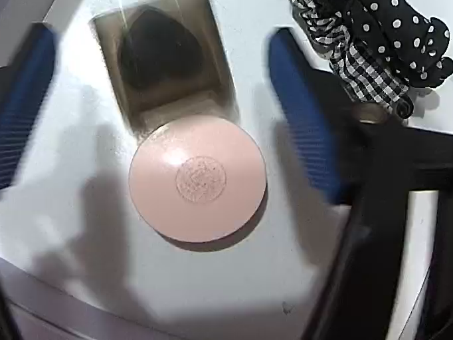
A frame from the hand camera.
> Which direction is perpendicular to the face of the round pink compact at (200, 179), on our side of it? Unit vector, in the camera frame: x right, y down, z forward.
x=0.15, y=0.03, z=-0.99
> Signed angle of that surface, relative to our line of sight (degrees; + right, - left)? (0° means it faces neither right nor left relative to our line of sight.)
5
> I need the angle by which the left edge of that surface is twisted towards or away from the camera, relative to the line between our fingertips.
1° away
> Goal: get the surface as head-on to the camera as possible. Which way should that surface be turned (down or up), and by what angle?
turn it 3° up
